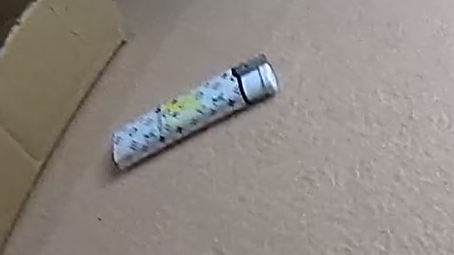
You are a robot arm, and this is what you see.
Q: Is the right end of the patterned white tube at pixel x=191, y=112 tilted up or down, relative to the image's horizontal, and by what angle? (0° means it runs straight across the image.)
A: 27° up
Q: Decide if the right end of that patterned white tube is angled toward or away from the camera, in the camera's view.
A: Toward
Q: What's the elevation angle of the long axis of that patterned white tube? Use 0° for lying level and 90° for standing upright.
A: 0°
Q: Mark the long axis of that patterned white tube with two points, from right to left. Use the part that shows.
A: x=274, y=72 and x=110, y=156
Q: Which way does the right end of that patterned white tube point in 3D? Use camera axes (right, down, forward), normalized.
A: [0.89, -0.40, -0.21]
